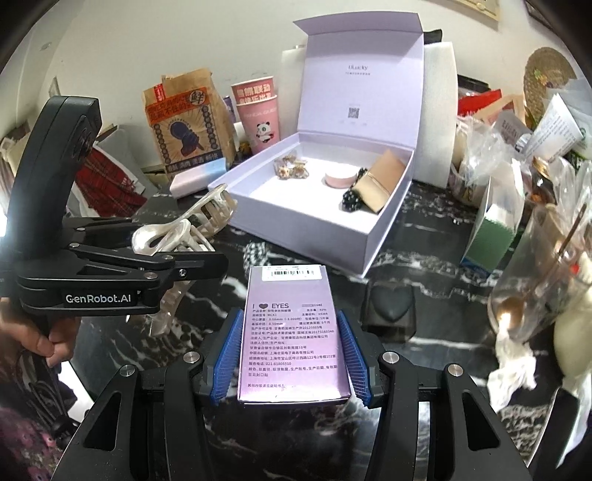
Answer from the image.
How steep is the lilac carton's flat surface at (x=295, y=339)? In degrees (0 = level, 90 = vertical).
11 degrees
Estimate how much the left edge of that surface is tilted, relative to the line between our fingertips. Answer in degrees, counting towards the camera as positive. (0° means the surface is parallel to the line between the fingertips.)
0
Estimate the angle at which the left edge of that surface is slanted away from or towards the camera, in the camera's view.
1 degree towards
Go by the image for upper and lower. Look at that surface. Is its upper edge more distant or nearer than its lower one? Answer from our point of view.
more distant
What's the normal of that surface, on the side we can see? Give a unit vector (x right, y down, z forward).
(0.01, -0.81, -0.59)
